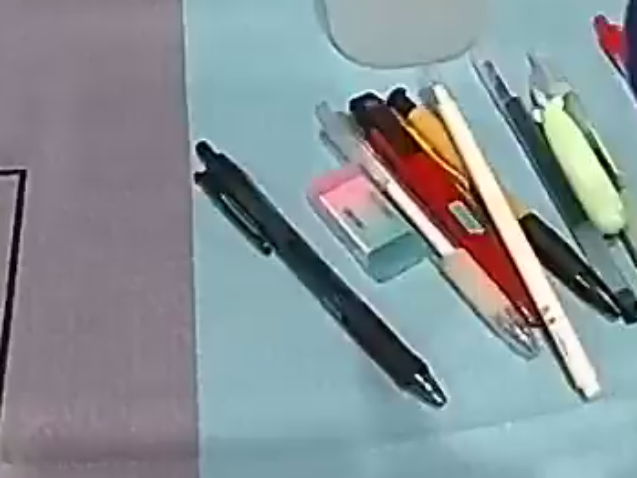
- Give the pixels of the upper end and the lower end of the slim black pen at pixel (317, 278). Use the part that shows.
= (192, 148) and (445, 403)
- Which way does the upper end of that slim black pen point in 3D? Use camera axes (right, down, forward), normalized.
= (-0.61, -0.64, 0.47)
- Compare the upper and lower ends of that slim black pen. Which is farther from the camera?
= Upper.
